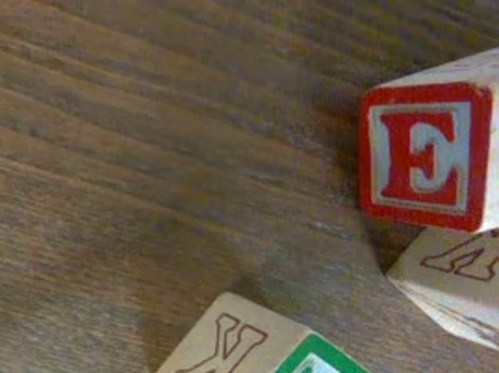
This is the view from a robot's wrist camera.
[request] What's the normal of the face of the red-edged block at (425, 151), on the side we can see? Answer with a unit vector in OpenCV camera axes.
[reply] (-0.82, 0.25, -0.51)
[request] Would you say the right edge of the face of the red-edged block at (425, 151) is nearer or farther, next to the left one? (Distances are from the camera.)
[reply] nearer
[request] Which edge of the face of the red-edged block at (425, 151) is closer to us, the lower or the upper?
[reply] upper
